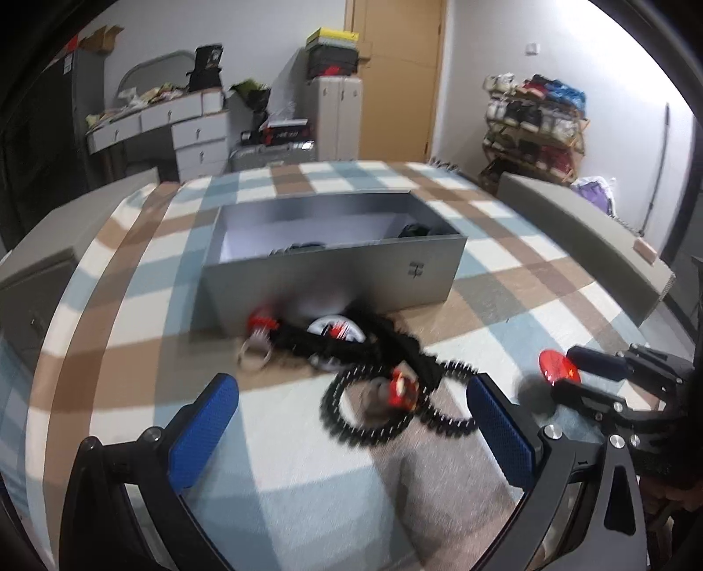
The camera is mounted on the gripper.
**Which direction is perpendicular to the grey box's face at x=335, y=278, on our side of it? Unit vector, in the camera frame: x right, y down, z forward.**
[0.28, 0.61, -0.74]

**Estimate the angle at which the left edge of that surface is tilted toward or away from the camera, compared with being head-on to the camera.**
Toward by 17 degrees.

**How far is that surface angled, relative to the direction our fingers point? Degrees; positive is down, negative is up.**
27

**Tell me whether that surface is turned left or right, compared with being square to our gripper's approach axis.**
Right.

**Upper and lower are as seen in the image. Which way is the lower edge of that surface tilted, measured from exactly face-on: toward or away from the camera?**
Away.

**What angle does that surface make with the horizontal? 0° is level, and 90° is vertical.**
89 degrees.

